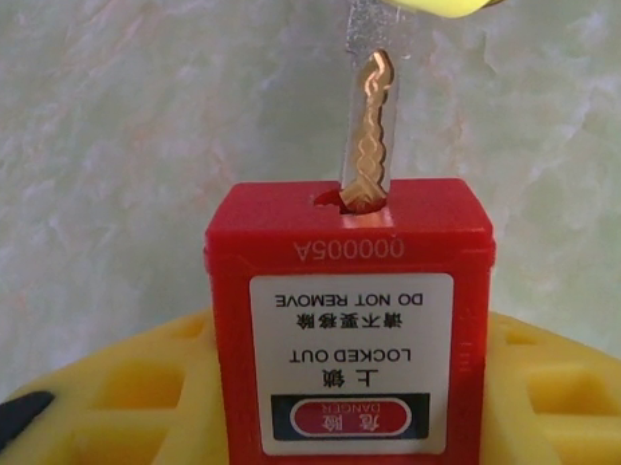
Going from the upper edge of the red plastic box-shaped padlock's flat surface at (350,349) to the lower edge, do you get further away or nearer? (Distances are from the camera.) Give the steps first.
Normal (right, down, forward): [-0.05, 0.39, -0.92]
Result: Further away

